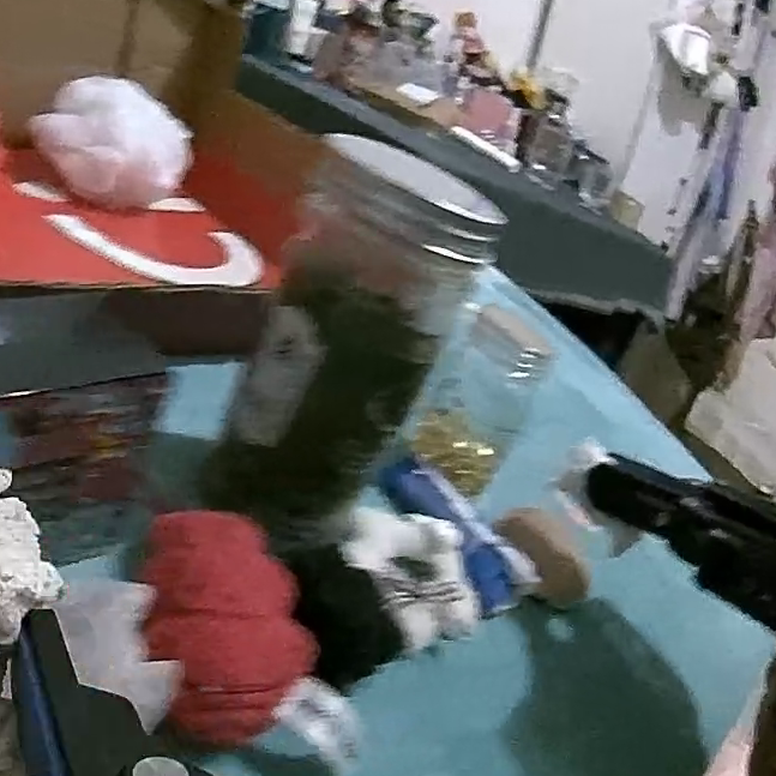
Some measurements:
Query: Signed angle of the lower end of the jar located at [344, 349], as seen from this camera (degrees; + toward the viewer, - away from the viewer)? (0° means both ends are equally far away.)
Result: -22
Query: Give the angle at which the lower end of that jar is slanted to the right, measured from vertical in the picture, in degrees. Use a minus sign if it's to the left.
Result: -23
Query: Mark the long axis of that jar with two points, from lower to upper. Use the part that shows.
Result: [254, 534] and [417, 157]
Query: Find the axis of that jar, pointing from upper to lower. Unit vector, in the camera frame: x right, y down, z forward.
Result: [-0.44, 0.82, 0.37]
